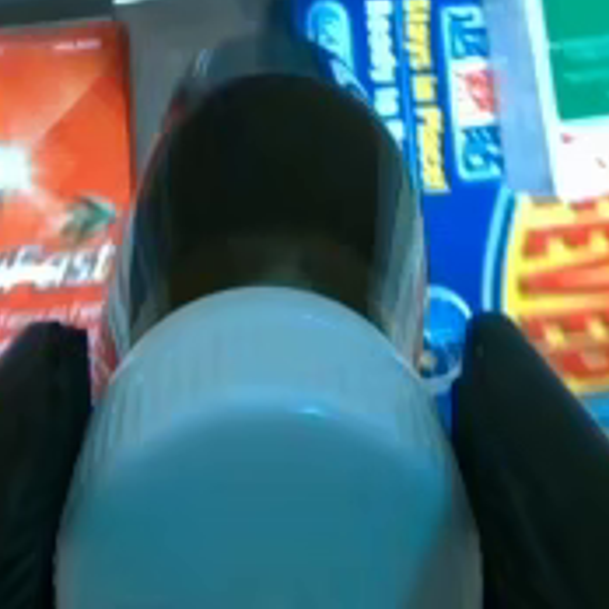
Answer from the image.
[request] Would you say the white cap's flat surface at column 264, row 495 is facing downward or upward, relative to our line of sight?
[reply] down
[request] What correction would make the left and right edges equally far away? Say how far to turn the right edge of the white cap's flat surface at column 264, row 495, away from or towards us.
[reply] turn it 2 degrees towards us
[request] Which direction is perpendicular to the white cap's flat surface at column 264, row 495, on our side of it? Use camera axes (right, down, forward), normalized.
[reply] x=0.06, y=0.36, z=-0.93
